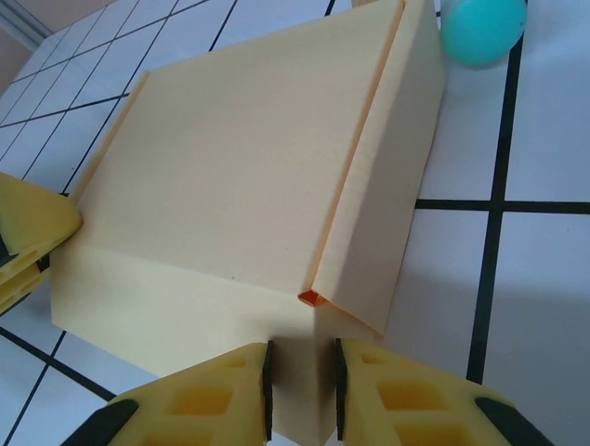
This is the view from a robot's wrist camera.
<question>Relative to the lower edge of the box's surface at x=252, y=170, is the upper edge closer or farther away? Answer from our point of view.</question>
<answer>Farther away.</answer>
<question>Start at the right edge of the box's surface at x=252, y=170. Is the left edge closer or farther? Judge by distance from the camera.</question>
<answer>Farther.</answer>
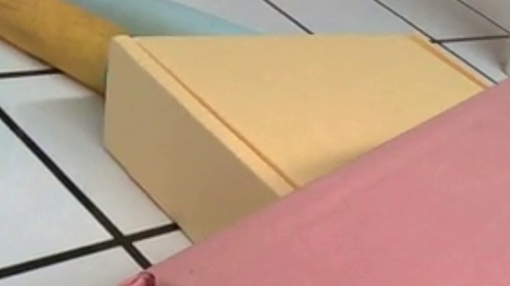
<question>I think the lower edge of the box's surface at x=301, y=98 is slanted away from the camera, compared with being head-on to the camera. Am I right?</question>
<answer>No.</answer>
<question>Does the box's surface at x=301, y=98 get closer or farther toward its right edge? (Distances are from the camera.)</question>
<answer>Farther.</answer>
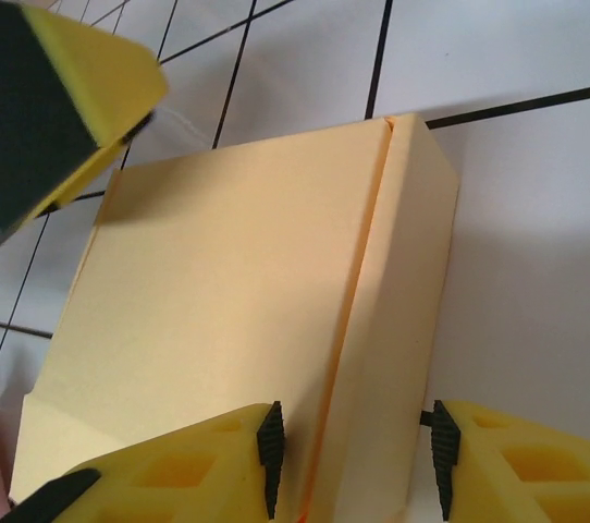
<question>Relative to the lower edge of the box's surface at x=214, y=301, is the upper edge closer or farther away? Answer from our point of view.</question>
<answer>Farther away.</answer>
